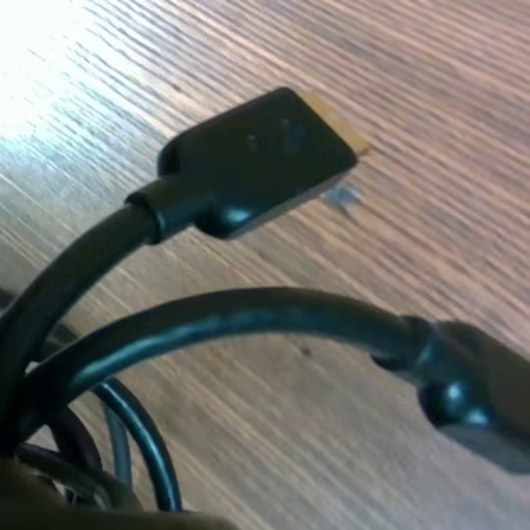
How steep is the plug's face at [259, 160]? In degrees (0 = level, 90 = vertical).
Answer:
26 degrees
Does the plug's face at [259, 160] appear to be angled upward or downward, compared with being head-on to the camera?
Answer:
up
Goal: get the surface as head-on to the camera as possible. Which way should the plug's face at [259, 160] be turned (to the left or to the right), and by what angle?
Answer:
turn it 31 degrees left
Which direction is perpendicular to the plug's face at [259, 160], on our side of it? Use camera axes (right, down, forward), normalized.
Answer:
[0.48, -0.31, -0.82]
